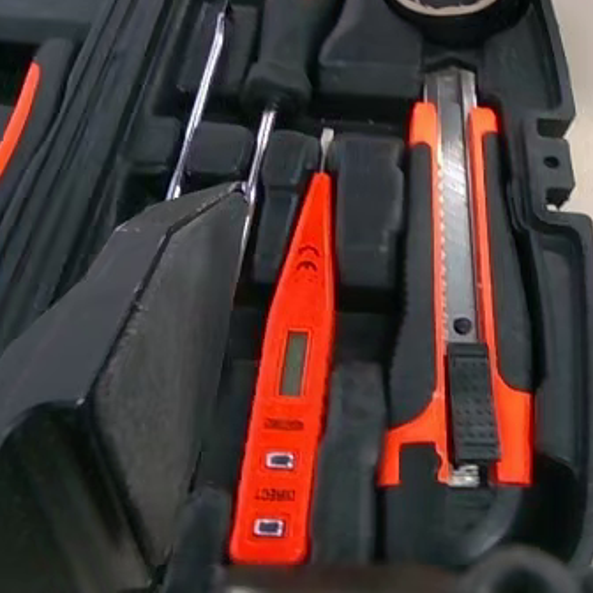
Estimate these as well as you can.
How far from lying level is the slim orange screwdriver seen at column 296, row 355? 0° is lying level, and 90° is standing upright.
1 deg
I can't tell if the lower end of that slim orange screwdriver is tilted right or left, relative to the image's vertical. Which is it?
Left
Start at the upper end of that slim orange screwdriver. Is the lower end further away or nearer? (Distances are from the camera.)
Nearer
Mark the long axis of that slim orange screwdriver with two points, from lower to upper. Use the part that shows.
column 265, row 565 and column 324, row 172
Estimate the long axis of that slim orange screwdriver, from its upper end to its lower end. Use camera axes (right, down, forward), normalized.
[-0.13, 0.88, -0.45]
